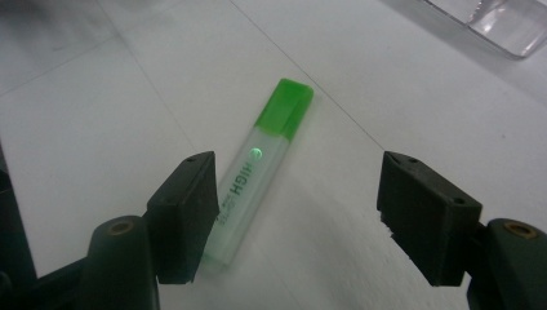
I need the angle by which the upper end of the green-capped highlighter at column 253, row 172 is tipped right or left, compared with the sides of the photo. Right by 26 degrees
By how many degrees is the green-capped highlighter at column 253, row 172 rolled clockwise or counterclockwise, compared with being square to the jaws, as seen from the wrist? Clockwise by 30 degrees
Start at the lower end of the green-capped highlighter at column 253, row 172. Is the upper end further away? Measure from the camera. Yes
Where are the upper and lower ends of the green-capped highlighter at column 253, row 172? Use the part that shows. column 298, row 81 and column 206, row 268
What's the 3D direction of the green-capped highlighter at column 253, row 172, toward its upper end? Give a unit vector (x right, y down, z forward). x=0.40, y=-0.85, z=0.33
